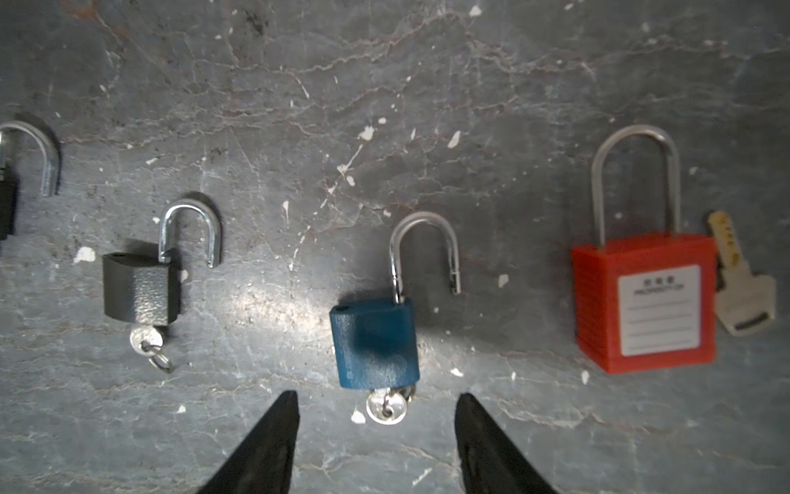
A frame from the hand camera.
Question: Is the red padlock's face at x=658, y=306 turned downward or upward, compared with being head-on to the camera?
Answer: downward

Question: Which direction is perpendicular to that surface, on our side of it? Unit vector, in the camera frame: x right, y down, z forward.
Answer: [-0.03, 0.17, -0.98]

